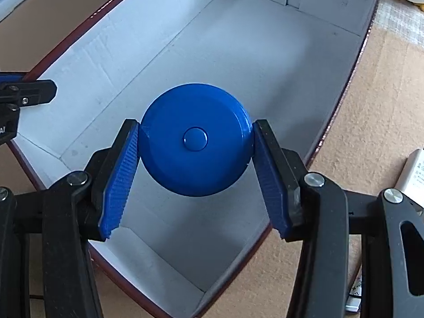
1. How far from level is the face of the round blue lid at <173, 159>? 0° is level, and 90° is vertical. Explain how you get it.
Normal (right, down, forward): (0.02, 0.06, -1.00)
Up: (-0.08, -0.29, -0.96)
Result: 21 deg.
